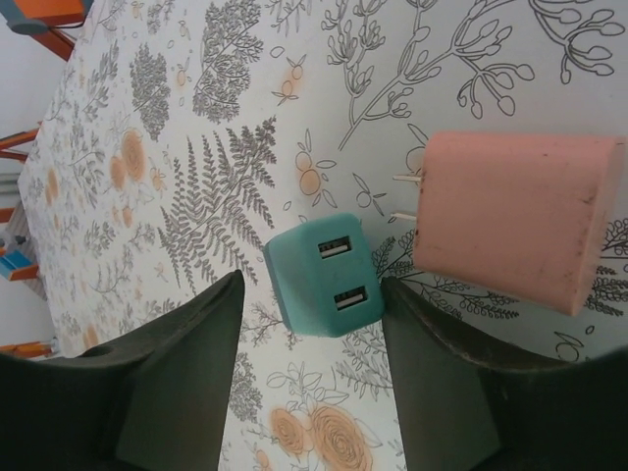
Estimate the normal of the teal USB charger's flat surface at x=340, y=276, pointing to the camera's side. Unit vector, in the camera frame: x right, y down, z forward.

[0.22, -0.09, -0.97]

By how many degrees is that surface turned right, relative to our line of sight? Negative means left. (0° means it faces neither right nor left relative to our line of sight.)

16

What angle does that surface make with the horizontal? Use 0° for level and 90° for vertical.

59°

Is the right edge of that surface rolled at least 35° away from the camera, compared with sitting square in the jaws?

no

